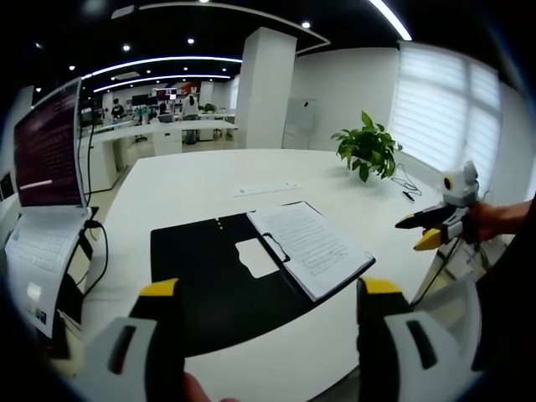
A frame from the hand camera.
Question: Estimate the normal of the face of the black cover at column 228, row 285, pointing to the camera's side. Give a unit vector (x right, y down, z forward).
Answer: (0.11, -0.86, -0.50)

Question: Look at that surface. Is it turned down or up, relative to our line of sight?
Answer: Up

